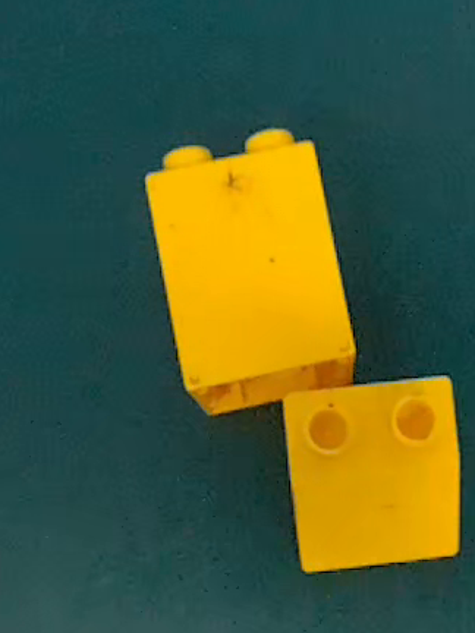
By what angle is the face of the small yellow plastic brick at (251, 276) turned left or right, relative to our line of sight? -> 3° left
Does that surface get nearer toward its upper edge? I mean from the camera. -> no
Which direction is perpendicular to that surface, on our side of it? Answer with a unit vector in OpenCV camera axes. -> x=-0.07, y=-0.21, z=-0.98
